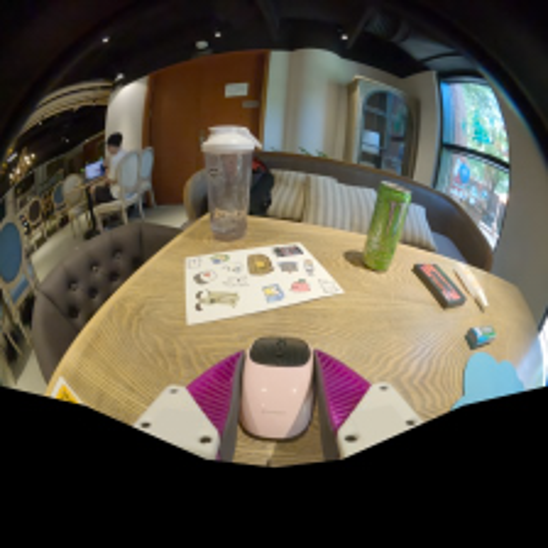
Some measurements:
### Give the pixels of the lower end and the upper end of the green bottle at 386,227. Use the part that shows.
373,269 and 397,185

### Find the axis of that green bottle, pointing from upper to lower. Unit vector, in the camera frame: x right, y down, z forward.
(-0.07, 0.83, 0.56)

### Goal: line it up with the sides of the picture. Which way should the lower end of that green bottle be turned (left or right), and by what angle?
Turn it 15° right

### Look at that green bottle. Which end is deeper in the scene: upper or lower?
Lower

